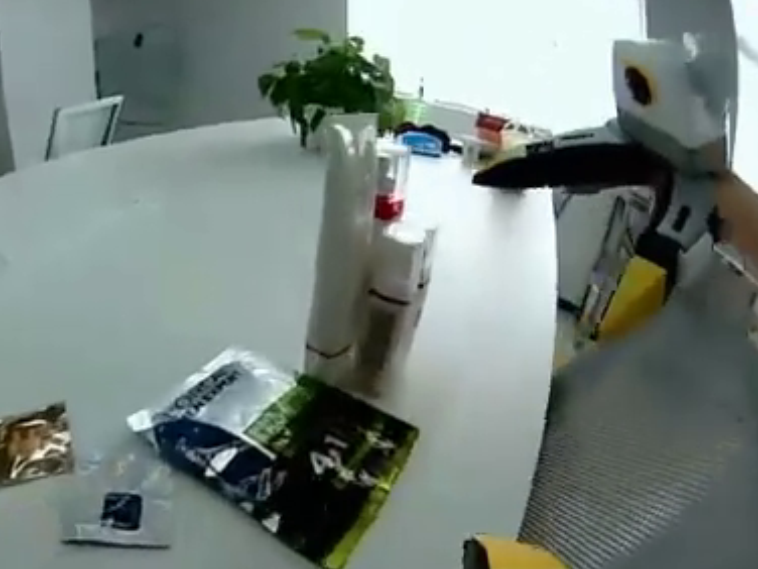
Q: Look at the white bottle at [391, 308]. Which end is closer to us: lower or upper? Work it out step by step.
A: Ends: lower [369, 393]; upper [408, 223]
Axis, upper to lower (right, down, forward): [-0.20, 0.90, 0.39]
Result: The upper end
